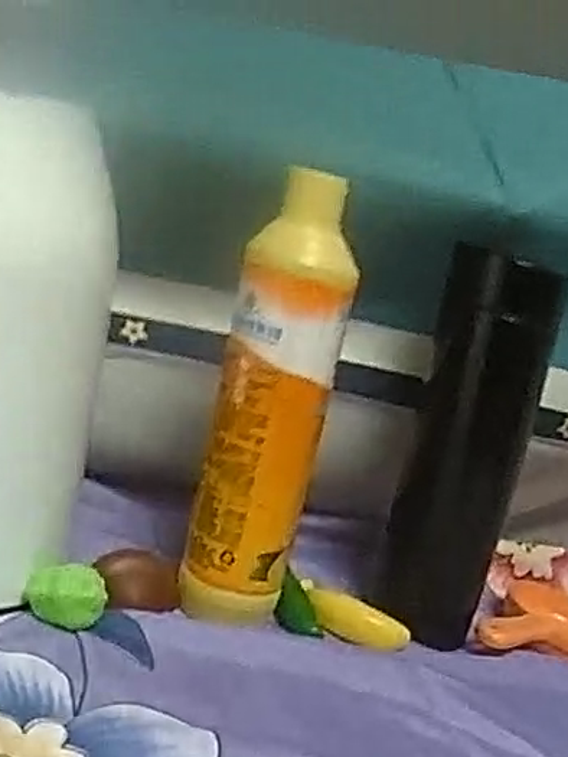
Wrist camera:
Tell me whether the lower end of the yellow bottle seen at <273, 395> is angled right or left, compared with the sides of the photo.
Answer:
Left.
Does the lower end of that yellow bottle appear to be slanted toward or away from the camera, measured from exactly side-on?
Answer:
Away.
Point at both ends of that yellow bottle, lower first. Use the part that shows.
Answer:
<219, 623> and <317, 169>
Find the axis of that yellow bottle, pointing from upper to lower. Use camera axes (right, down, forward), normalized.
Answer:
x=-0.24, y=0.96, z=0.15
